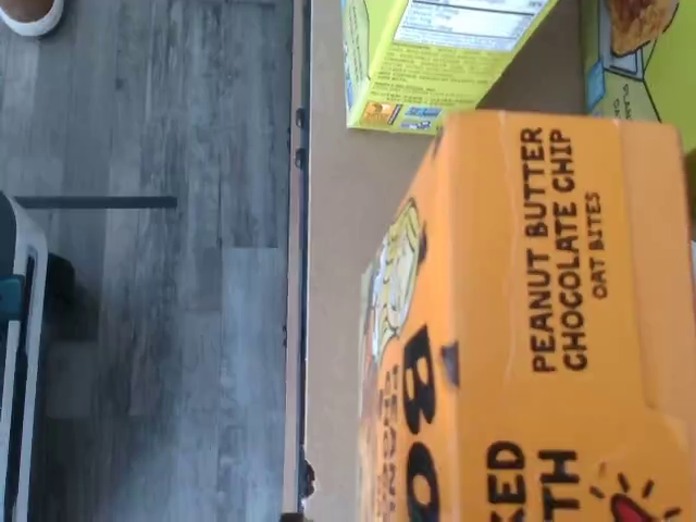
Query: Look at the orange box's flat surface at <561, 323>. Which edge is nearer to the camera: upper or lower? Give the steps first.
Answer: Normal (right, down, forward): [0.03, -0.26, -0.96]
Result: lower
